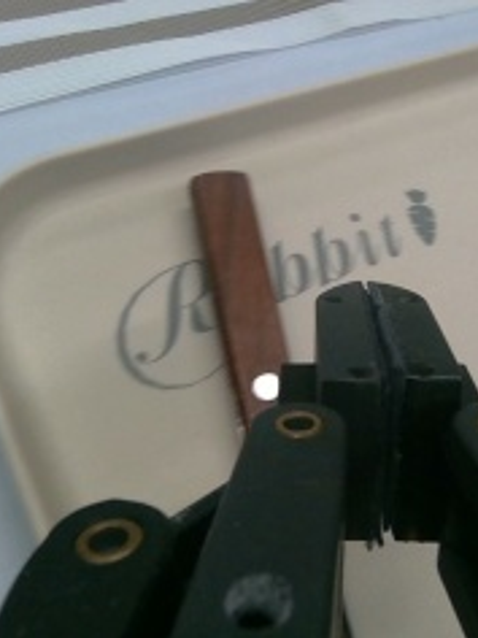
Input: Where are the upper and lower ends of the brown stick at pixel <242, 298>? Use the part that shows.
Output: <220, 171> and <263, 423>
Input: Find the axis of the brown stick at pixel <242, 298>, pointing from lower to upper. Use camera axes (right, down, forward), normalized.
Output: [-0.15, -0.90, 0.41]
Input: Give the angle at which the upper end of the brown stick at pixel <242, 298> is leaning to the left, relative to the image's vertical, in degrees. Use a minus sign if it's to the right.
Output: 9
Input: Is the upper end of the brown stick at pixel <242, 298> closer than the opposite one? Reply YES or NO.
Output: NO
